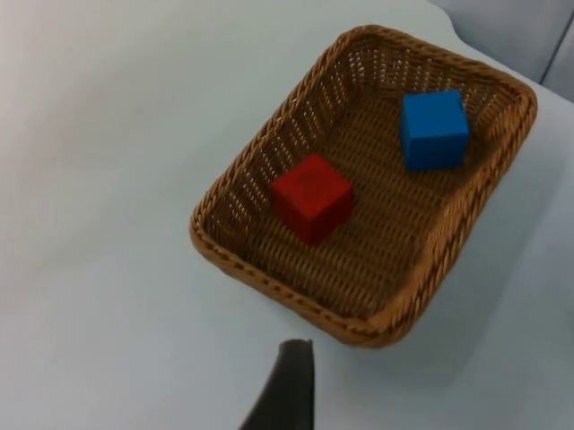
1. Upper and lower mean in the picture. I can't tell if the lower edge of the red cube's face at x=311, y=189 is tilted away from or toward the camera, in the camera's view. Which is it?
Toward the camera.
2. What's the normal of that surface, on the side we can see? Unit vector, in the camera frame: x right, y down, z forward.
x=-0.05, y=-0.54, z=-0.84
